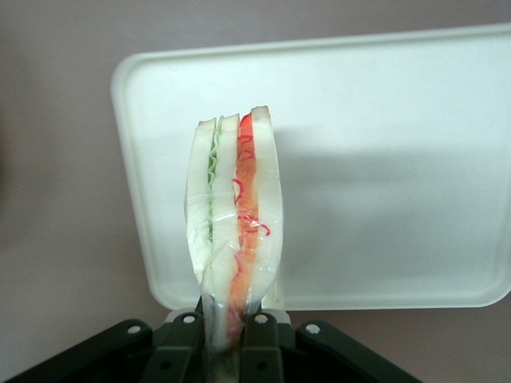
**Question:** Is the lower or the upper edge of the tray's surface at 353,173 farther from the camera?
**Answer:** Lower.

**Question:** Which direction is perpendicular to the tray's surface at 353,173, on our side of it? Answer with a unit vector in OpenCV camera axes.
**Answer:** (-0.07, 0.29, -0.95)

